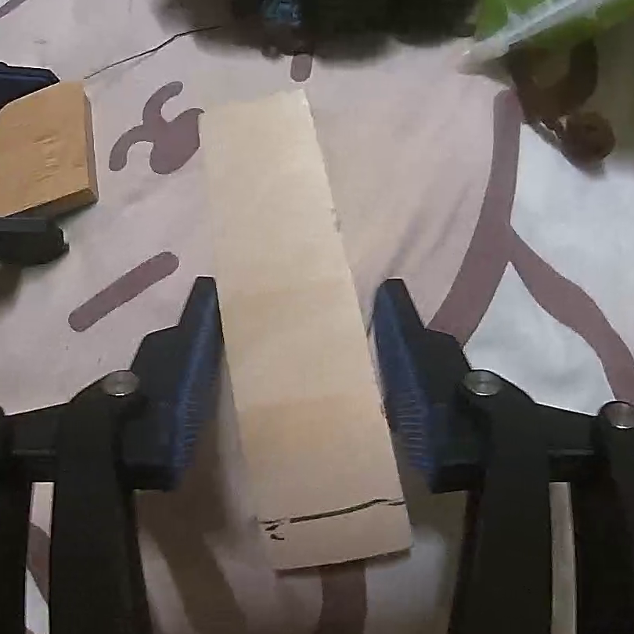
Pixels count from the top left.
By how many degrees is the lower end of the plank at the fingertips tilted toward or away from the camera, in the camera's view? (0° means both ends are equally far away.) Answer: Toward by 14 degrees
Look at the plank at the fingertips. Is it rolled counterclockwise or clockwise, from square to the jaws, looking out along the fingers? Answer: Counterclockwise
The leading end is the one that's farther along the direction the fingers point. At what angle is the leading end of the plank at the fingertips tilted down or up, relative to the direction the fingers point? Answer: Up by 45 degrees
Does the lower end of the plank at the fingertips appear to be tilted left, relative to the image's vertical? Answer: No
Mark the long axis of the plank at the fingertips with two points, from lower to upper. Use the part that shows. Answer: (343, 568) and (248, 94)
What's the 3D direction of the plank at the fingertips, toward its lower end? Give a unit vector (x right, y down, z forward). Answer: (0.21, 0.96, -0.21)
